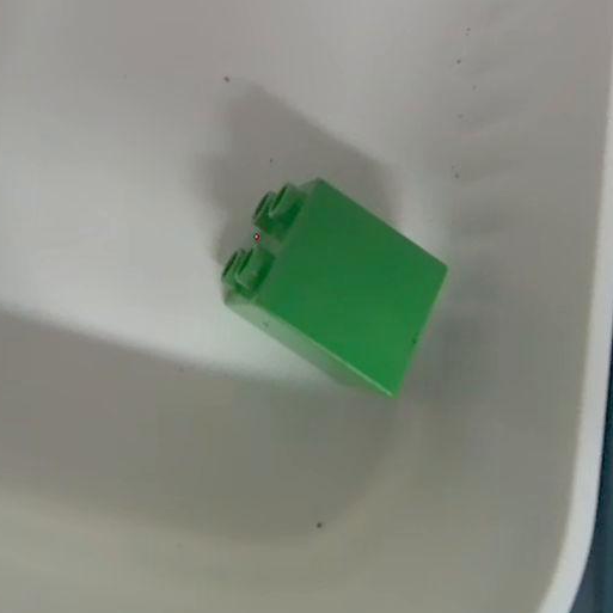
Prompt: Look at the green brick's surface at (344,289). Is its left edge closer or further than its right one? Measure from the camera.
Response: closer

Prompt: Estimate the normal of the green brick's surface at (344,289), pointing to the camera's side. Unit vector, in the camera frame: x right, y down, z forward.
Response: [0.27, -0.01, -0.96]

